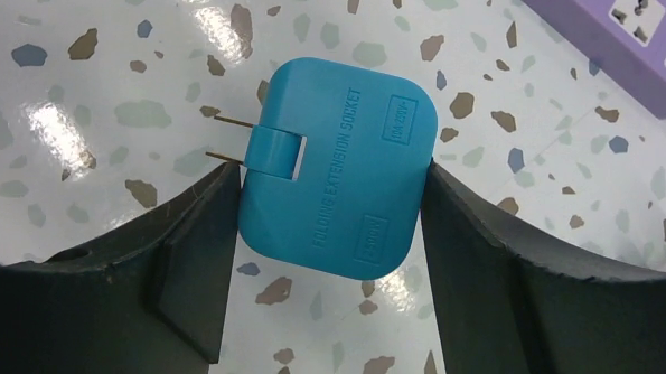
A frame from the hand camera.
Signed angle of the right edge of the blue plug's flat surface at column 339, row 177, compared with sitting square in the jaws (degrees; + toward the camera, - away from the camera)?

-1

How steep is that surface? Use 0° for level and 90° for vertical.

13°

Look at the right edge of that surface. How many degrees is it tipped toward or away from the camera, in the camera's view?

away by 1°

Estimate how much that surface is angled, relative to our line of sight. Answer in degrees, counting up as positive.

-2

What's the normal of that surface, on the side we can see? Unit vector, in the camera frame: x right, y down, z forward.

(0.00, 0.05, -1.00)

